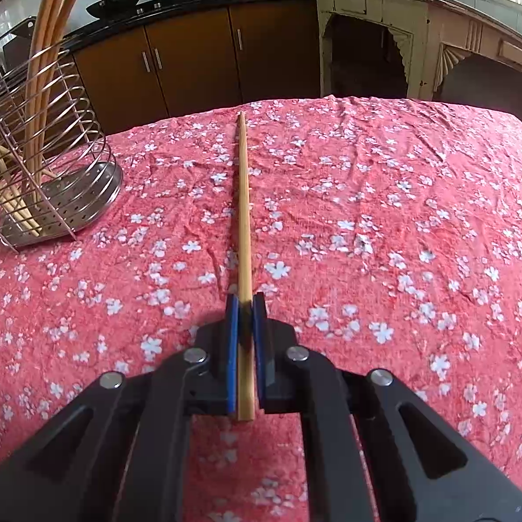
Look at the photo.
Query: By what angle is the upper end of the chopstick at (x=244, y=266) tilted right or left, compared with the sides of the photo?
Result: 1° left
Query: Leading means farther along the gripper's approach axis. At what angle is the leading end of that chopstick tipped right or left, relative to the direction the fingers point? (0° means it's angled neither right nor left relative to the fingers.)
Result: 1° left
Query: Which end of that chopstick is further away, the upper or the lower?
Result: upper
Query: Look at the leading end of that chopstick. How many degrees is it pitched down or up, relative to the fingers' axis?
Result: 35° up
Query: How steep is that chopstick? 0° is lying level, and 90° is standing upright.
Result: 1°
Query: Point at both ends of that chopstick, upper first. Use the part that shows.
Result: (x=242, y=111) and (x=246, y=420)
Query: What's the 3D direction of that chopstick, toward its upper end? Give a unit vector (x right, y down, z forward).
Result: x=-0.05, y=-0.82, z=0.57
